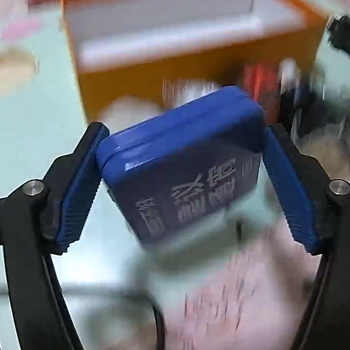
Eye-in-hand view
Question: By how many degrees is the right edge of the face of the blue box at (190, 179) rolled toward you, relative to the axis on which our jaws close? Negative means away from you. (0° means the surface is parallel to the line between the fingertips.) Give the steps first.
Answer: Normal (right, down, forward): (0.41, 0.68, -0.61)
Line between the fingertips: (1.00, 0.01, -0.01)
Result: -25

